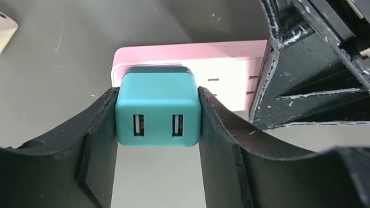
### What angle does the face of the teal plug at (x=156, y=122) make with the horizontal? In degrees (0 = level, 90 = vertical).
9°.

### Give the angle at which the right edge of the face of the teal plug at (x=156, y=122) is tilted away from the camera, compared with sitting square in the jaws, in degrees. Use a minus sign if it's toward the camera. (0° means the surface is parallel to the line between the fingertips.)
-1

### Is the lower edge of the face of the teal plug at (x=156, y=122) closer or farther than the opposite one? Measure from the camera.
Farther.

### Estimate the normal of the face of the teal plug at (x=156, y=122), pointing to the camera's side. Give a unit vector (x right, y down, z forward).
(0.07, 0.43, -0.90)

